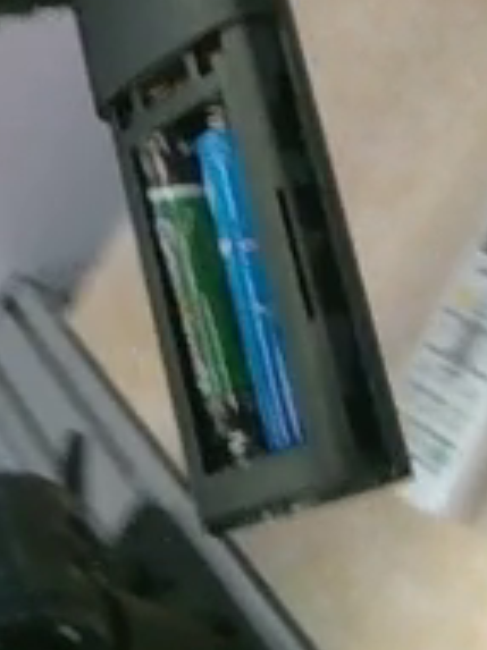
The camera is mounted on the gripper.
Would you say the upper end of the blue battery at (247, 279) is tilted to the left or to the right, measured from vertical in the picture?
To the left.

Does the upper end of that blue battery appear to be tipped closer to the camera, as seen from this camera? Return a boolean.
False

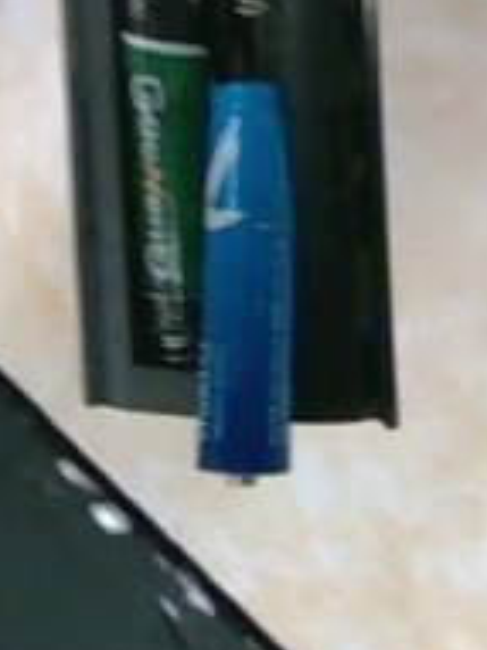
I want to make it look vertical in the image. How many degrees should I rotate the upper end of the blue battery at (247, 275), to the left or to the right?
Turn it to the left by 1°.

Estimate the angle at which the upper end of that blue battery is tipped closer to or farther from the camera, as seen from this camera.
Closer to the camera by 3°.

